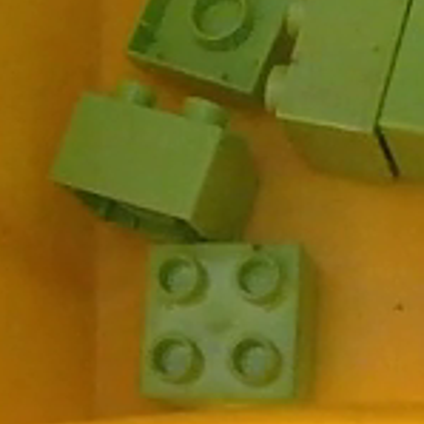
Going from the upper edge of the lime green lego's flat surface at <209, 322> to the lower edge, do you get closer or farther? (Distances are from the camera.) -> closer
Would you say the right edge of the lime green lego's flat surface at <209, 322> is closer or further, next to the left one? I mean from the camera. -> closer
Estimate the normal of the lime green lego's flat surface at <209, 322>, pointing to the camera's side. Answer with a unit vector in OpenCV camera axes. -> x=-0.22, y=-0.29, z=-0.93
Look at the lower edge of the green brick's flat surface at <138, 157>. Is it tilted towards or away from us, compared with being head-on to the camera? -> towards us
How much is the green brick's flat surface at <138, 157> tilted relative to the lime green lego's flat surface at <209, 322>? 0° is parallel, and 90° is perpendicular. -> 1 degree
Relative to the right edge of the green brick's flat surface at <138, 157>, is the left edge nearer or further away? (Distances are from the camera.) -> further away
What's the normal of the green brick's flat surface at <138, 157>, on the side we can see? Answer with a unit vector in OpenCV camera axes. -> x=-0.25, y=-0.30, z=-0.92
